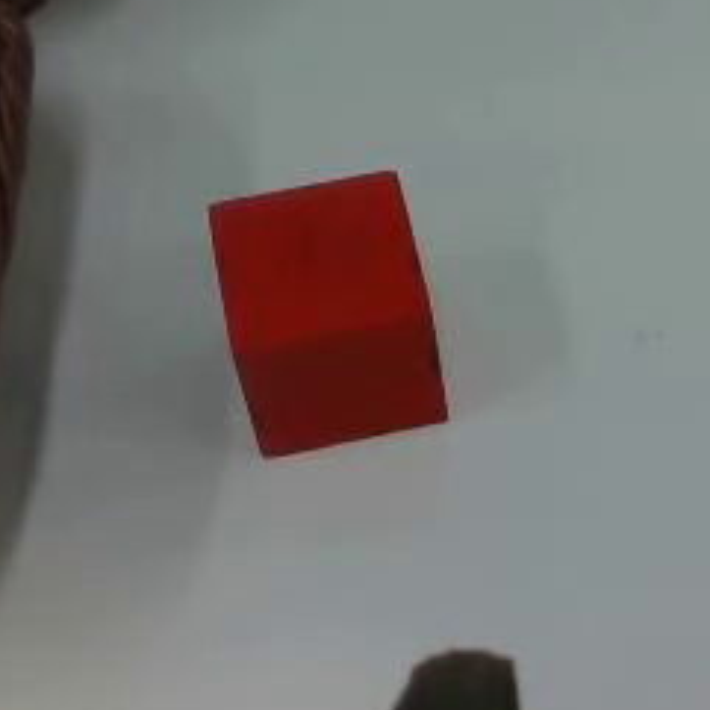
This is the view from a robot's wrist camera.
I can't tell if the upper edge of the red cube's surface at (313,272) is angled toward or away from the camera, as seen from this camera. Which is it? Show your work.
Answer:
Normal (right, down, forward): (-0.12, -0.60, -0.80)
Result: Away from the camera.
